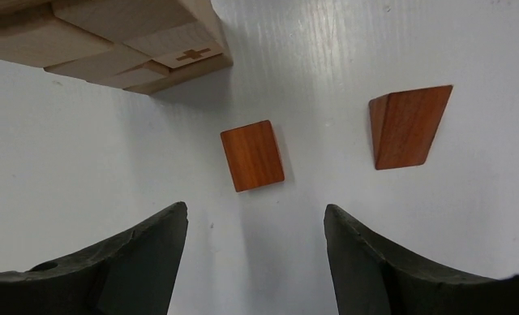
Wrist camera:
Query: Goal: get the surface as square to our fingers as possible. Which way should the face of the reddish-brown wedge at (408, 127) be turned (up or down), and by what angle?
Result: Turn it 3° up
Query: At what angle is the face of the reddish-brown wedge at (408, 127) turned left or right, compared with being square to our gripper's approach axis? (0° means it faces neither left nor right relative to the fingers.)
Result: 1° right
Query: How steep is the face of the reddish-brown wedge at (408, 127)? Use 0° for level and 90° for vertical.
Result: 45°
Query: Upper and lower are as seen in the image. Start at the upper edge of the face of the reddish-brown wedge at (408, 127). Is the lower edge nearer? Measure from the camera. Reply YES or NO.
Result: NO
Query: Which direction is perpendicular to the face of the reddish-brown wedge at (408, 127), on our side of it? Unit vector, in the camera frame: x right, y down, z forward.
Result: (0.00, 0.78, -0.63)
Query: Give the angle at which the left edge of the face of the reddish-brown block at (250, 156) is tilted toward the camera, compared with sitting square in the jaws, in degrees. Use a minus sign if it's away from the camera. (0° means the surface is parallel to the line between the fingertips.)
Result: -5
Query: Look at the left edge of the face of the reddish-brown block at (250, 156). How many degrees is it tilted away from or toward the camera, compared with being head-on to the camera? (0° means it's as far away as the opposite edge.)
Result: 9° away
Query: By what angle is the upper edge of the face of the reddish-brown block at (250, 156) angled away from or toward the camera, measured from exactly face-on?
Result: 5° toward
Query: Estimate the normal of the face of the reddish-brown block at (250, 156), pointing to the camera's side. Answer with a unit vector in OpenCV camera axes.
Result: (-0.12, 0.09, -0.99)
